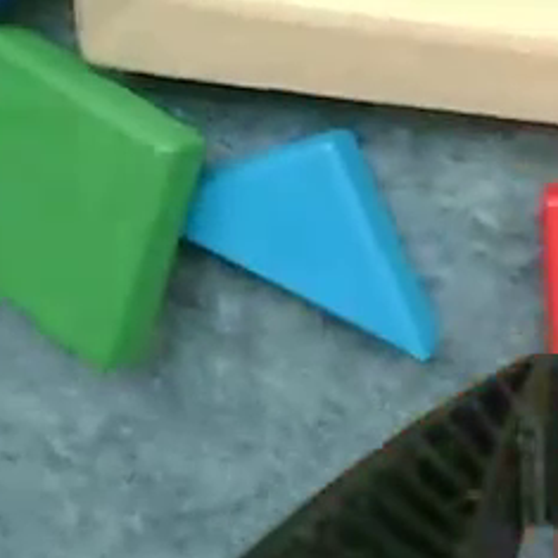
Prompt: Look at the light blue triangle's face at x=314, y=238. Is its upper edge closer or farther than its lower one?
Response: Closer

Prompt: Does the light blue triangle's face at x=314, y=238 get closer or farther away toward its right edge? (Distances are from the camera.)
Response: Closer

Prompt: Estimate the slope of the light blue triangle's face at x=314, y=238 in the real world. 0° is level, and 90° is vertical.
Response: 2°

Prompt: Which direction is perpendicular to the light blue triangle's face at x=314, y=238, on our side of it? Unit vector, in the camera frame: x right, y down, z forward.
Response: [-0.37, 0.37, -0.85]

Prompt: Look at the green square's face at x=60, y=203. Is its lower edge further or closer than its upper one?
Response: Further

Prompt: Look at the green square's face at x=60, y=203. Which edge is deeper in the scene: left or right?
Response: The left edge

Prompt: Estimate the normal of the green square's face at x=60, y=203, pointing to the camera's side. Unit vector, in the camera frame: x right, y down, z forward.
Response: [-0.57, 0.24, -0.78]

